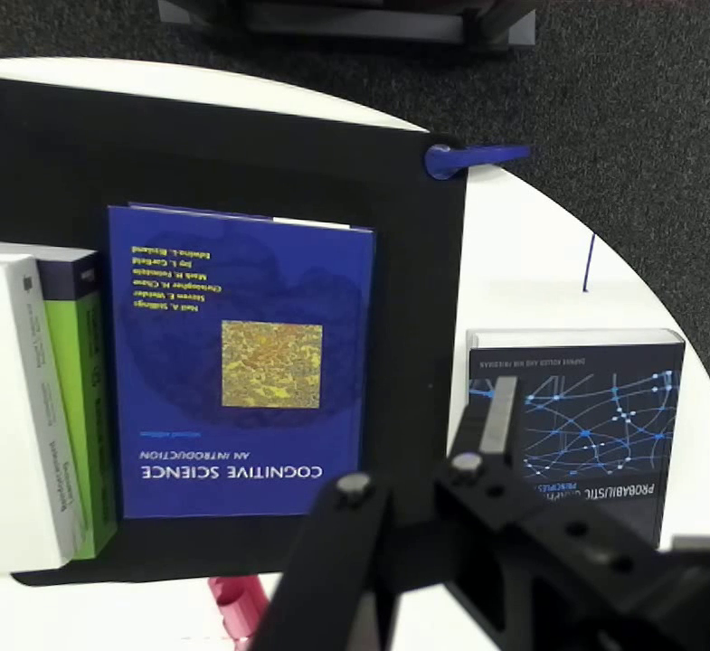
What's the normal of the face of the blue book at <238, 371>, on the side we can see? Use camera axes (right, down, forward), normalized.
x=-0.04, y=0.30, z=-0.95

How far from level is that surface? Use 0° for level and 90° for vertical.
1°.

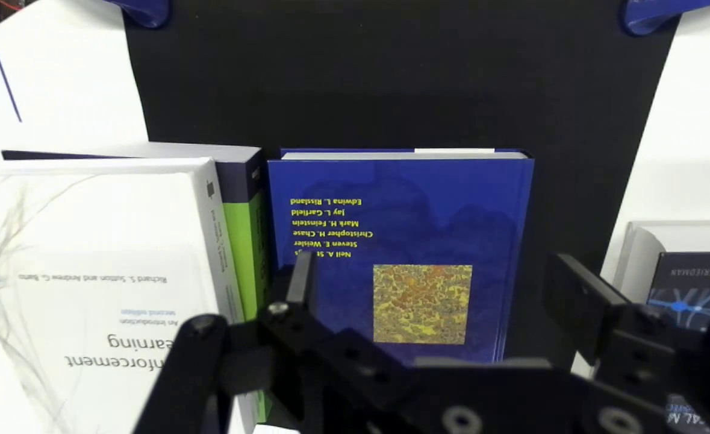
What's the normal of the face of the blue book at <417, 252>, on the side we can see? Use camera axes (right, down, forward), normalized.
x=-0.04, y=0.41, z=-0.91

